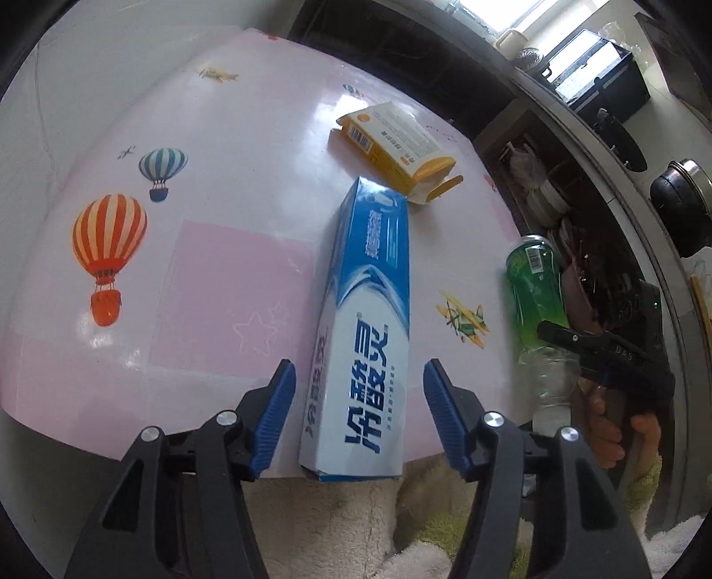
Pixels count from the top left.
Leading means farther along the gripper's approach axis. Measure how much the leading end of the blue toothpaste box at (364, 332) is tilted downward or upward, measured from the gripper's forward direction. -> 46° upward.
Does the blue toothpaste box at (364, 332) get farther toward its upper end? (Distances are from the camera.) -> Yes.
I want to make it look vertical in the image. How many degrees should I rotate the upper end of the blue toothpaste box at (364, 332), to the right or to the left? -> Turn it 6° to the left.
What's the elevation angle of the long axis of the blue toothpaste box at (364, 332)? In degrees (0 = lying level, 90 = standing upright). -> 1°.
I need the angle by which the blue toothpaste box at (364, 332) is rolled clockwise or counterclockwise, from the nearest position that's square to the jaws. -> 8° clockwise.
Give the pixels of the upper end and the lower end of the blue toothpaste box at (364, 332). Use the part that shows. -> (378, 179) and (347, 483)
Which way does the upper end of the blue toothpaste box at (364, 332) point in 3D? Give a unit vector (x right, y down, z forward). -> x=0.11, y=-0.85, z=0.51
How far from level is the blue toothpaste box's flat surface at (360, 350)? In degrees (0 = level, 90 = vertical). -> 3°.
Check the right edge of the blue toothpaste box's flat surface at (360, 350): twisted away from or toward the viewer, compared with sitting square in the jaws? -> Away from the viewer.
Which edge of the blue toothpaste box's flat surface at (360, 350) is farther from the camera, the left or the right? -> The right edge.
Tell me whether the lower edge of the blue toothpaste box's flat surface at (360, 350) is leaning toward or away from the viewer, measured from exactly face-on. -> Toward the viewer.
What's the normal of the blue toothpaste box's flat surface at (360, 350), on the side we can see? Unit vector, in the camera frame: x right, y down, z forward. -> x=0.41, y=-0.43, z=-0.80
